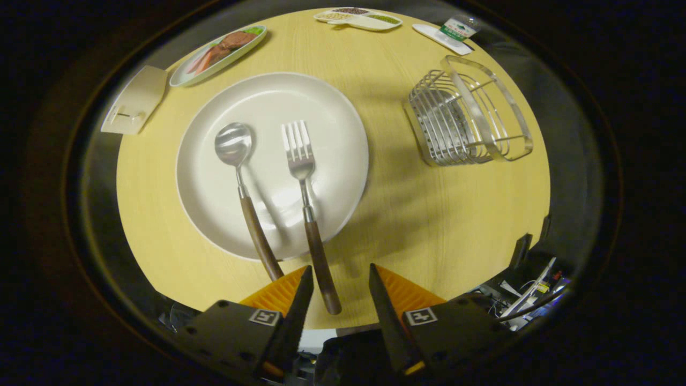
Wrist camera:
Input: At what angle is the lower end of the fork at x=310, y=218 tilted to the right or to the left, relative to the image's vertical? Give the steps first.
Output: Ends: lower x=335, y=314; upper x=295, y=120
Result: right by 12 deg
